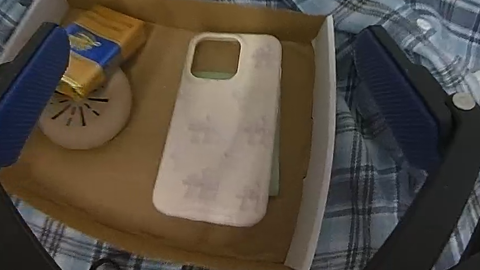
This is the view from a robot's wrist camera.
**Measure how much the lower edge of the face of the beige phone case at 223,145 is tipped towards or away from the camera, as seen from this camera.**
towards by 14°

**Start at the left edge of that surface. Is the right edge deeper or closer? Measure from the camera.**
closer

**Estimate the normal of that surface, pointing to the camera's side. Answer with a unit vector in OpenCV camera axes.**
x=-0.10, y=-0.27, z=-0.96

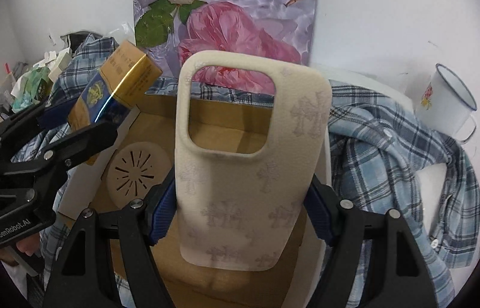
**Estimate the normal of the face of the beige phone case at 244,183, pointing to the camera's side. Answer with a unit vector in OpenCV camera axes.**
x=0.00, y=0.37, z=-0.93

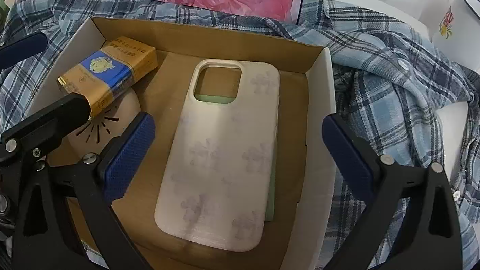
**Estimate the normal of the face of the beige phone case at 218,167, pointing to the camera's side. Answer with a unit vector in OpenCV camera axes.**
x=-0.10, y=-0.28, z=-0.95

